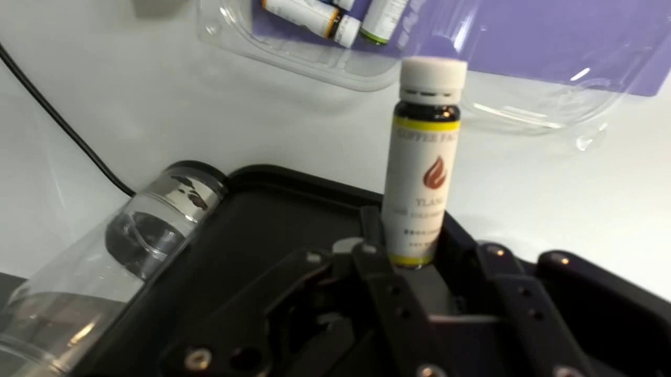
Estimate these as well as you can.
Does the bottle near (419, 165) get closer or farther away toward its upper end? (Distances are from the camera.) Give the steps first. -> Ends: upper (433, 57); lower (406, 267)
Axis, lower to upper (right, down, forward): x=0.05, y=-0.94, z=-0.33
Result: closer
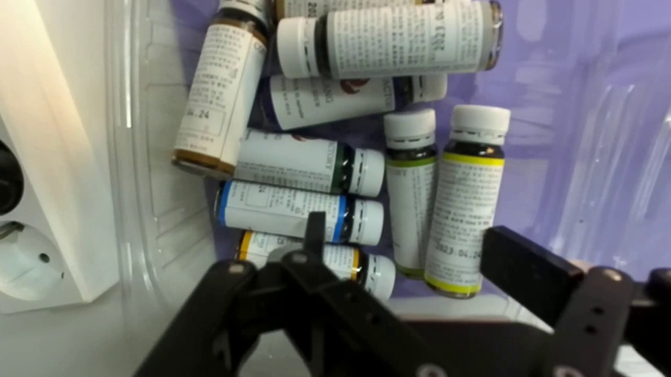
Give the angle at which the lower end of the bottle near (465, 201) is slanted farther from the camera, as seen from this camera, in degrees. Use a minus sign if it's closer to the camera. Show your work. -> Ends: lower (448, 296); upper (483, 106)
Axis, upper to lower (right, down, forward): x=-0.11, y=0.97, z=0.20
Result: 11
